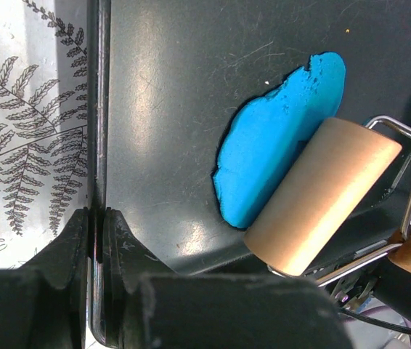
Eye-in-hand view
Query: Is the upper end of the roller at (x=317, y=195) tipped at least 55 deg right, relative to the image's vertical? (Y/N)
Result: N
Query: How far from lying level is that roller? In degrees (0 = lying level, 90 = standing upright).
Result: 2 deg.
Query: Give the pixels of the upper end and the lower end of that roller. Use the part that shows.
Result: (x=378, y=113) and (x=265, y=265)
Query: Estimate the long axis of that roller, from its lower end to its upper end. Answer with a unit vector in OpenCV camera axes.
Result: [0.49, -0.86, -0.16]
